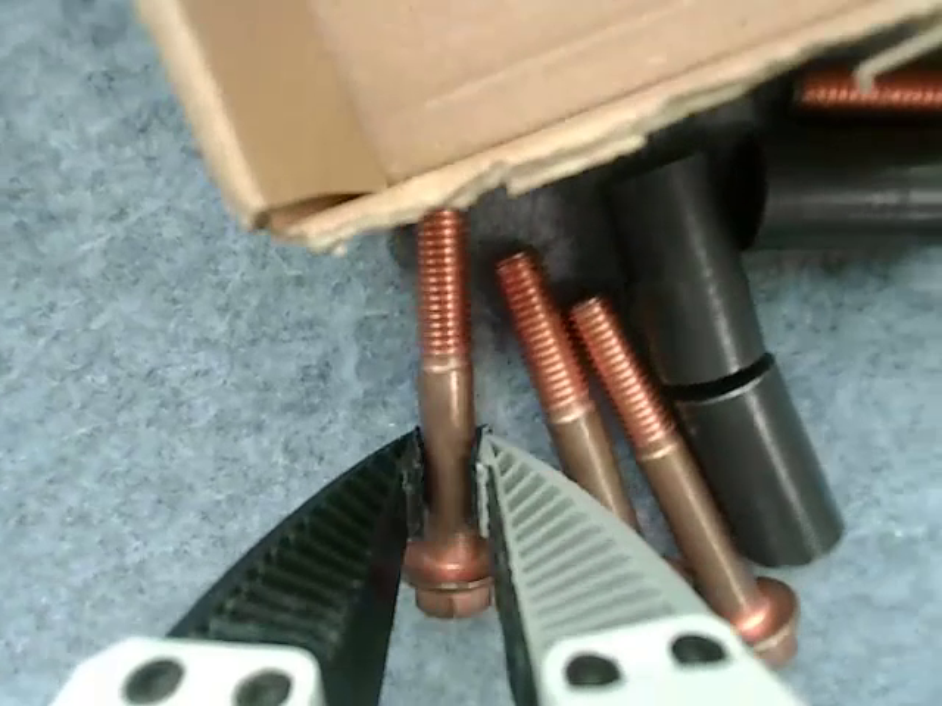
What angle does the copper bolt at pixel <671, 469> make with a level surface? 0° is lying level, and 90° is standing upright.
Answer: 6 degrees
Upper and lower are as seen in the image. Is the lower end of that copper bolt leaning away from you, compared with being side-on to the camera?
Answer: yes
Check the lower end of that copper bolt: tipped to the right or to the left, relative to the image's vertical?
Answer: to the right
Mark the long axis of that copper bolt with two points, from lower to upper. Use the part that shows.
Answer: <774, 667> and <584, 301>
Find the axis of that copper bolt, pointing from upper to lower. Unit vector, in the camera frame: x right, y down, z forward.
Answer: x=0.47, y=0.88, z=0.07
